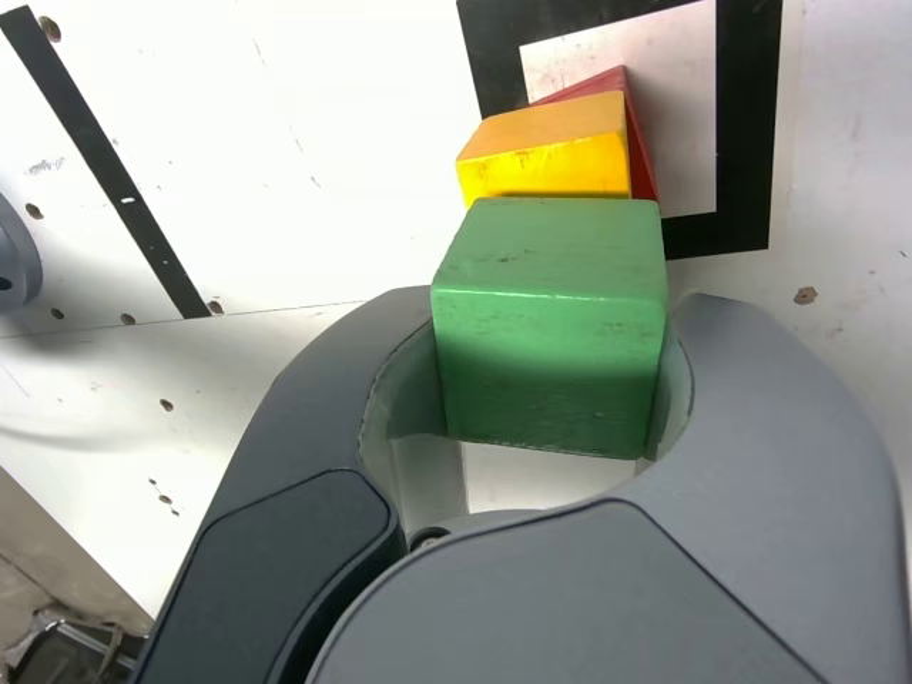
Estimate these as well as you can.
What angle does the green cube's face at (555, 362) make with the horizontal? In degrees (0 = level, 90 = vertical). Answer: 5 degrees
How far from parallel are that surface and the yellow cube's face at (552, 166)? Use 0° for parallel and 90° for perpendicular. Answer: 2 degrees
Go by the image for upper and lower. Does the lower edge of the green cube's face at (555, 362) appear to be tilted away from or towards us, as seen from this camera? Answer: away
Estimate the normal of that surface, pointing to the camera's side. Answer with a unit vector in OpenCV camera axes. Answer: x=-0.24, y=0.52, z=-0.82
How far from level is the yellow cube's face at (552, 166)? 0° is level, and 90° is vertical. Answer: 3 degrees
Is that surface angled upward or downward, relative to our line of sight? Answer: down
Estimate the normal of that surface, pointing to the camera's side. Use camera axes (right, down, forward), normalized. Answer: x=-0.25, y=0.54, z=-0.80
